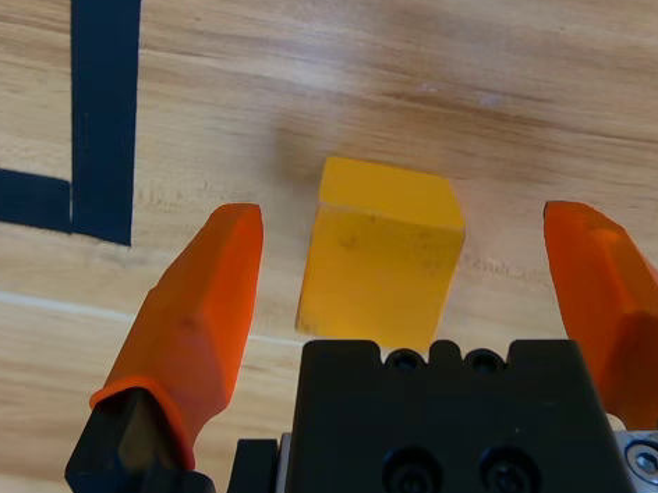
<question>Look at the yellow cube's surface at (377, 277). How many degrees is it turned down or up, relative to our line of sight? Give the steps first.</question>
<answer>Normal (right, down, forward): x=-0.12, y=0.46, z=-0.88
Result: 31° down.</answer>
